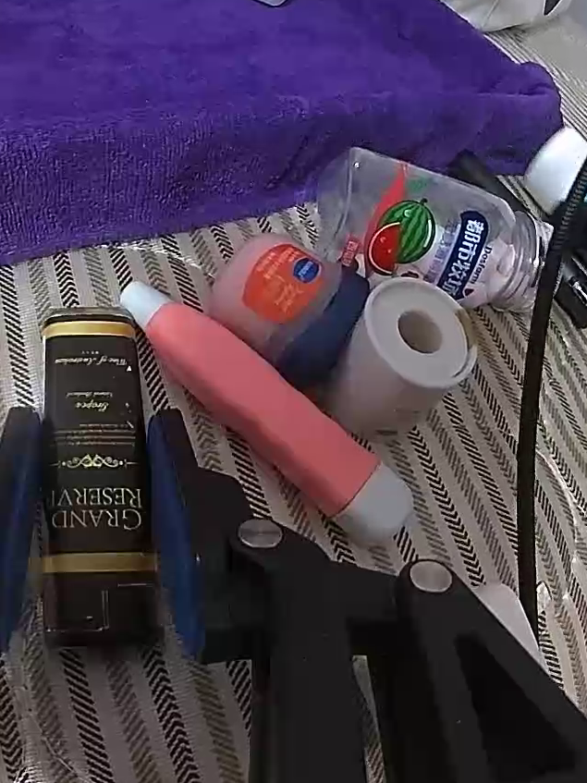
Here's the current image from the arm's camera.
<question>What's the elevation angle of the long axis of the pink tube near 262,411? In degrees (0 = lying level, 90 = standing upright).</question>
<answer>0°.</answer>
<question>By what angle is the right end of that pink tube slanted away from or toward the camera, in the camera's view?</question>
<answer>Toward by 6°.</answer>
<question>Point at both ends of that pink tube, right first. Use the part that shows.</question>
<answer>396,533 and 126,287</answer>
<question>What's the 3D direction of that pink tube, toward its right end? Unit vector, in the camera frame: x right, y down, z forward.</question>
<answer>[0.75, 0.66, -0.08]</answer>
